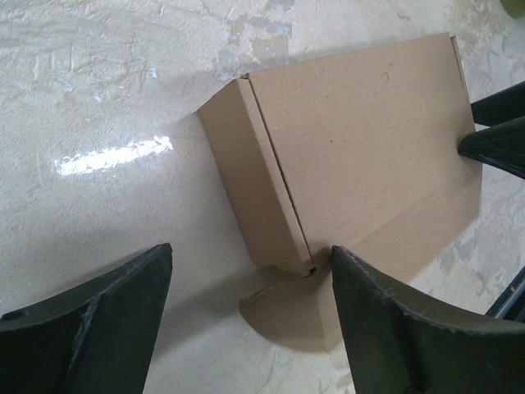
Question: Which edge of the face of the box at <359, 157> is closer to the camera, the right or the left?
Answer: left

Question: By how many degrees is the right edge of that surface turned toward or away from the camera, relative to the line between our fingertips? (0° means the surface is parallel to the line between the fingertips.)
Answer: 32° away

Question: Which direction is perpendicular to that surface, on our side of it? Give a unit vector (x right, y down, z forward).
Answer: (0.53, -0.02, -0.85)

